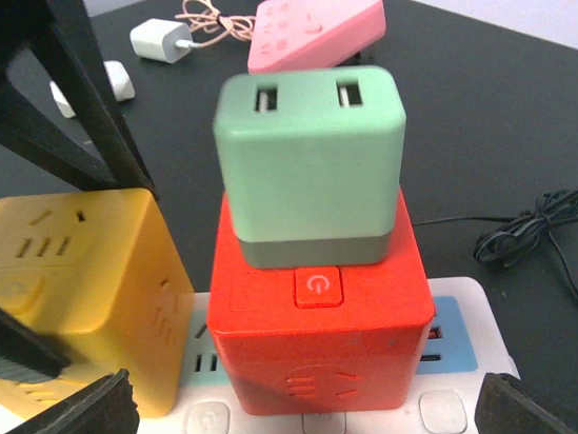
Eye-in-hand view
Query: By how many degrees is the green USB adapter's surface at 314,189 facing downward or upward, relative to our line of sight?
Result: Down by 38°
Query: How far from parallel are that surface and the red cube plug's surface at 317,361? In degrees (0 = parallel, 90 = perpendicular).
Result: 2°
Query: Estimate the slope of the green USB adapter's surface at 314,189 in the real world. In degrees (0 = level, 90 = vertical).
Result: 87°
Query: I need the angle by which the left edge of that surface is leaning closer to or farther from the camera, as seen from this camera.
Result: Closer by 4°
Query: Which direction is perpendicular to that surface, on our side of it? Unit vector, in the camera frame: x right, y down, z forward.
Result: x=0.01, y=0.66, z=-0.75
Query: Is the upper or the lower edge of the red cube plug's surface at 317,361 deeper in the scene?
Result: Lower
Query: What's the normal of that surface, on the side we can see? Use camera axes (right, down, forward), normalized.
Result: x=0.02, y=0.68, z=-0.73
